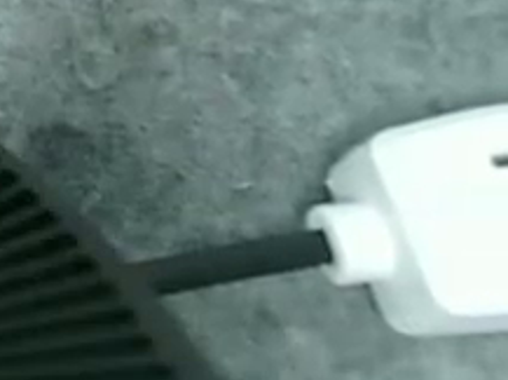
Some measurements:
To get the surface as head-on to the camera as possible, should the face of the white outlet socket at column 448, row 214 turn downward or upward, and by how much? Turn it downward by 14°.
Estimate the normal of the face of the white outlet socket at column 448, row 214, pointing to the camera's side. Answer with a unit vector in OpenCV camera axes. [-0.21, -0.25, -0.95]
